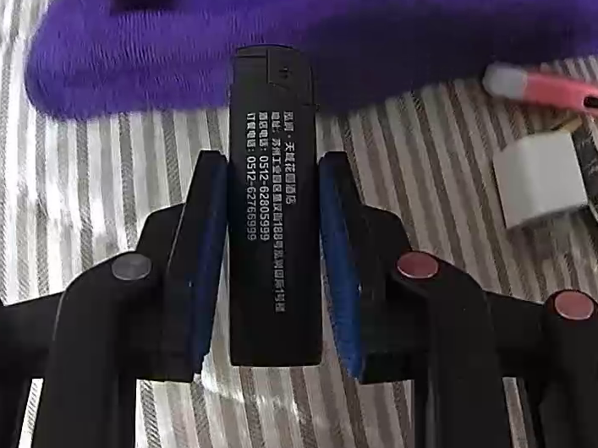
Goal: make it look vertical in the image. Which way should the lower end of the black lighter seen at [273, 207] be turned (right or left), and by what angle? turn it 2° left
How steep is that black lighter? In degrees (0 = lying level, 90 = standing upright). 3°
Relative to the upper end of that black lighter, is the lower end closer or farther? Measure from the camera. closer
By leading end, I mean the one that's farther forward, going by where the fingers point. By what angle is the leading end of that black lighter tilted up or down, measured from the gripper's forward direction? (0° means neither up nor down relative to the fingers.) 45° up
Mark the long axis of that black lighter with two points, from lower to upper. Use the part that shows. [279, 366] and [267, 45]
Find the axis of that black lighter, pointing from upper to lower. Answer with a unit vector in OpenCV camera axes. [0.05, 0.99, -0.14]
